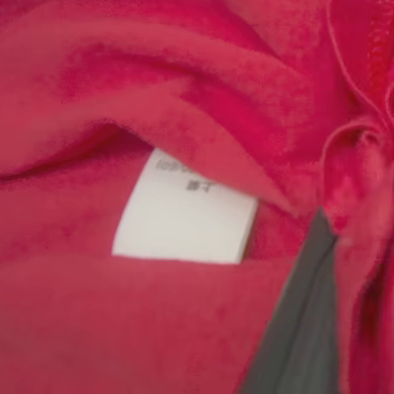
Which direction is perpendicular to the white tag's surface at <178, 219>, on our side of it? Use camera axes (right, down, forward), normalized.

[-0.54, -0.32, -0.78]

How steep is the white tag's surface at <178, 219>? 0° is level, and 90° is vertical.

2 deg

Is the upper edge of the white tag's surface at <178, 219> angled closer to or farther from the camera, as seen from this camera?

farther from the camera

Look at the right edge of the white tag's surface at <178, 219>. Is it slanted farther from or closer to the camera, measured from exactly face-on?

closer to the camera

